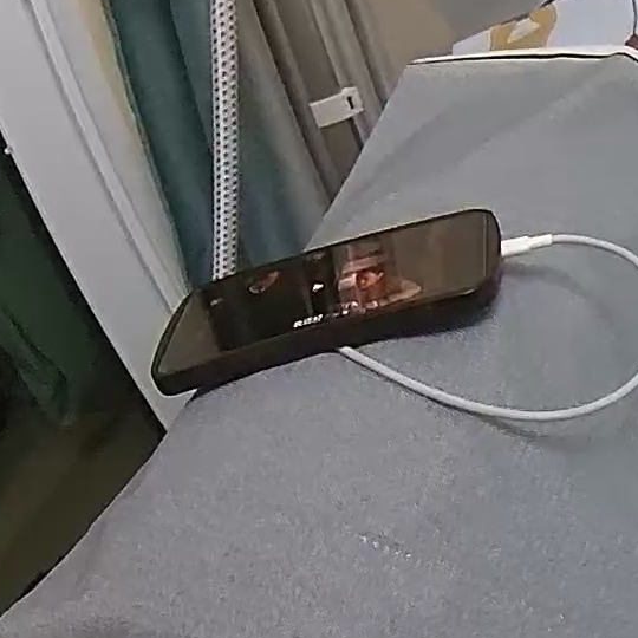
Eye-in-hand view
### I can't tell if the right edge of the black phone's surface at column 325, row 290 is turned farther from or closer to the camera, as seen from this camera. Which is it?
Closer.

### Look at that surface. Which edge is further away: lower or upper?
Upper.

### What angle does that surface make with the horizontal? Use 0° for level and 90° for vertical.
5°.

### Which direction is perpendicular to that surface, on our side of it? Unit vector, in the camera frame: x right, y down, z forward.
(-0.35, -0.79, -0.50)

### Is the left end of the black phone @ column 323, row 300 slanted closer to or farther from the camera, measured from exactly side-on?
Farther.

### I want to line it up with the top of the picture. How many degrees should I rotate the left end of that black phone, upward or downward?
Turn it 18° up.

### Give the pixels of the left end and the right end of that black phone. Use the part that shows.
column 148, row 363 and column 503, row 248

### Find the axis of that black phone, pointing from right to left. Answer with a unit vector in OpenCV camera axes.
(-0.93, 0.26, 0.24)

